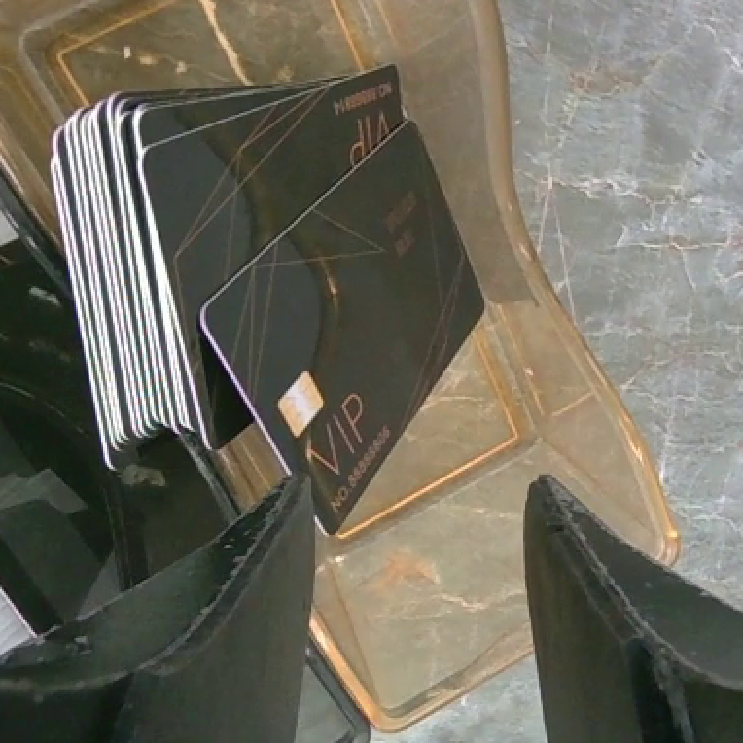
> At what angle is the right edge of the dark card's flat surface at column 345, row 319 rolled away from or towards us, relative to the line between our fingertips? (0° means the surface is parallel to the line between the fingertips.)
60 degrees away
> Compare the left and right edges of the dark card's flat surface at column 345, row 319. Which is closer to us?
left
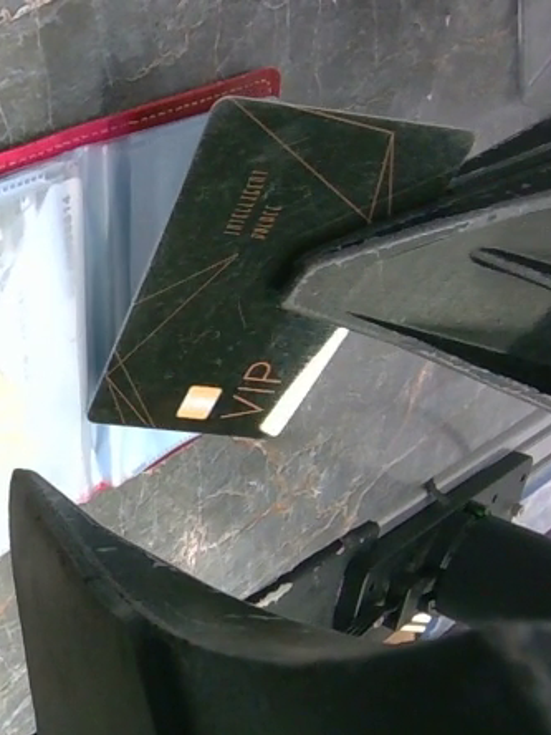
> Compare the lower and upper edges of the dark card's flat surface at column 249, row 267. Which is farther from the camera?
lower
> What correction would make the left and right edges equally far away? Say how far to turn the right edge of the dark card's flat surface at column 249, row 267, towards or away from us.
turn it 23 degrees towards us
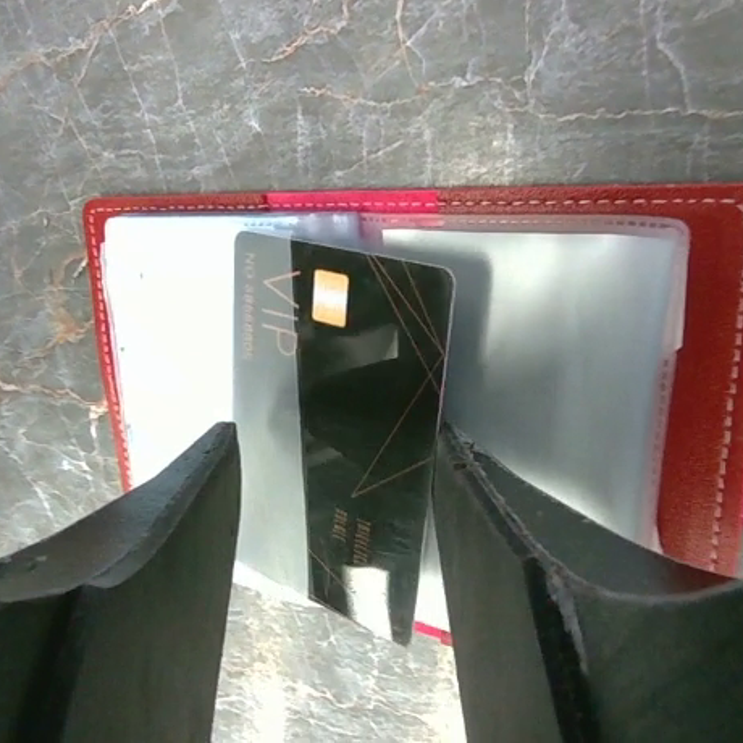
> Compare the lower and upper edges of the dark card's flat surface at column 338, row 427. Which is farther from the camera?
lower
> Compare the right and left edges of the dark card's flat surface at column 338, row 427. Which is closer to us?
right
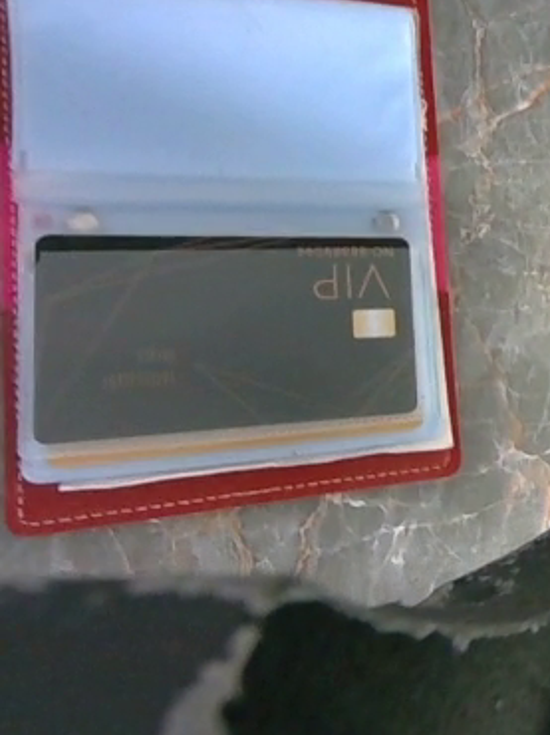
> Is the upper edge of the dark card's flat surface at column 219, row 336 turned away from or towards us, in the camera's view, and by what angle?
7 degrees away
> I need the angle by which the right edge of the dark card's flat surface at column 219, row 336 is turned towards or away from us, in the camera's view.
6 degrees towards
